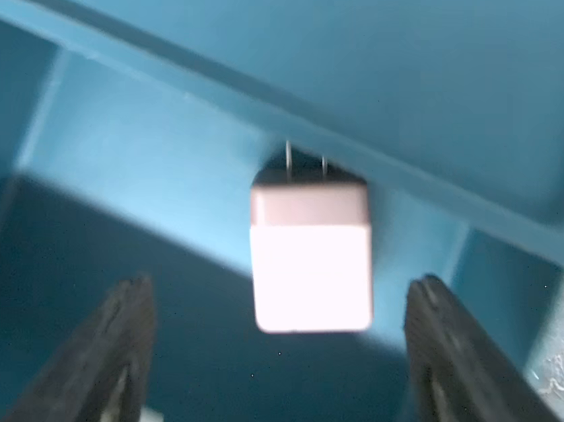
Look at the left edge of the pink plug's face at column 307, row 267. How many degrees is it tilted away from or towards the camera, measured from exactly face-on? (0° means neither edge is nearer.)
Away from the camera by 1°

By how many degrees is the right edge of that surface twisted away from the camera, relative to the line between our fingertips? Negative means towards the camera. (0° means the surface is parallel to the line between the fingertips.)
-4

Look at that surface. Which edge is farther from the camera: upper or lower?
The lower edge

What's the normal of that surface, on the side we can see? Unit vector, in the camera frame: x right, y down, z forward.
x=-0.07, y=0.33, z=-0.94

